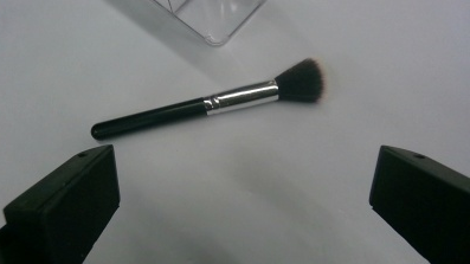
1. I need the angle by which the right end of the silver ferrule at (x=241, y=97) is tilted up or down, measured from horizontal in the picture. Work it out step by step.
Ends: right (x=277, y=88); left (x=205, y=106)
Result: up by 14°
